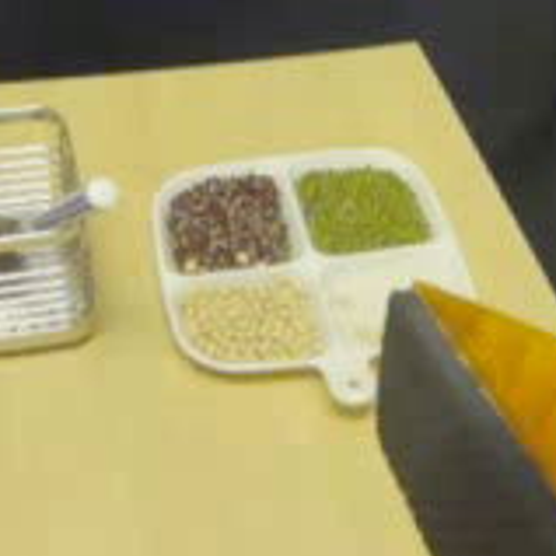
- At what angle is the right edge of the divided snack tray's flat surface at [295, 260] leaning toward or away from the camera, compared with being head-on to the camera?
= 0 degrees.
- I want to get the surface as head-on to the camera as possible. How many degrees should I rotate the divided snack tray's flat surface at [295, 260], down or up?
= Turn it 39 degrees down.
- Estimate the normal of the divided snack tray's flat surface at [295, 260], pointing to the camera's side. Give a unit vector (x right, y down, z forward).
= (0.00, -0.62, -0.79)
